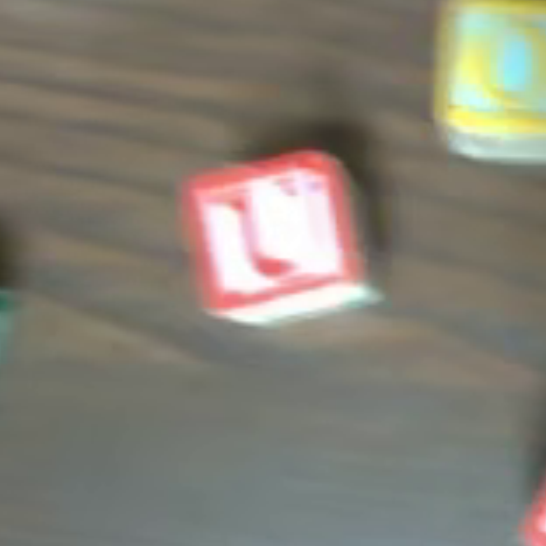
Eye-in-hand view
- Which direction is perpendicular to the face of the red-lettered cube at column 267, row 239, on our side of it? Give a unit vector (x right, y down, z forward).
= (-0.25, -0.08, -0.97)
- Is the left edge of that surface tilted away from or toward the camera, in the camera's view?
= Away.
